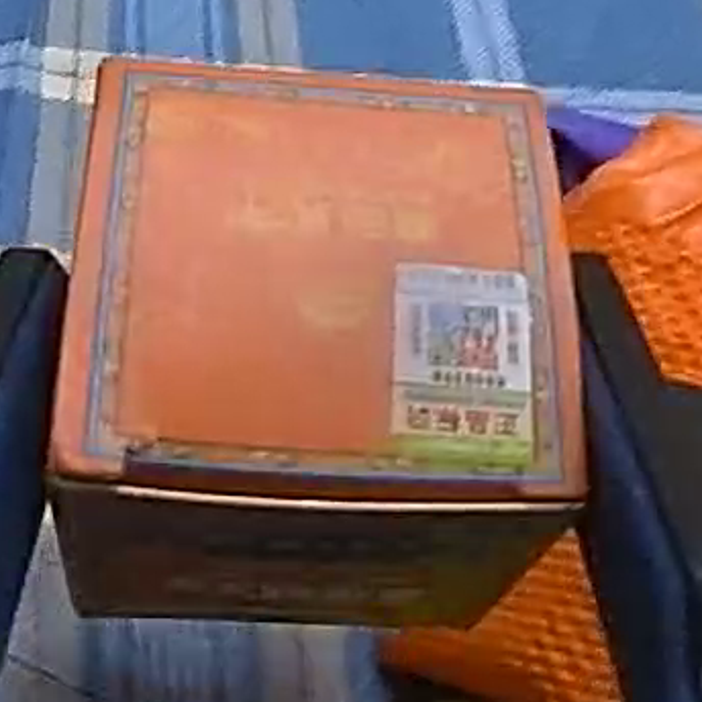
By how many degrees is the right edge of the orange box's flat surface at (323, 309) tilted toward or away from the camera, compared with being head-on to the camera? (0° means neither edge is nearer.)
5° away
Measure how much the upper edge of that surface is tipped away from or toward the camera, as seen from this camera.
24° away
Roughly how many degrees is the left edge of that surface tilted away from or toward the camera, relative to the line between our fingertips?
4° toward
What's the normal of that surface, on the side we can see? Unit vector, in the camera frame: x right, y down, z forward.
[0.10, -0.38, -0.92]
